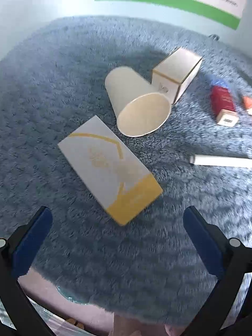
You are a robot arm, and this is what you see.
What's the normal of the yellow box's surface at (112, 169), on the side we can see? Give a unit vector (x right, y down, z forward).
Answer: x=-0.02, y=-0.29, z=-0.96
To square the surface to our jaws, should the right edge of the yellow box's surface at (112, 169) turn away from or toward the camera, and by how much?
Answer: Turn it 5° away from the camera
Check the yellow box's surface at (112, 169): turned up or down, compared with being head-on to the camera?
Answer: Up
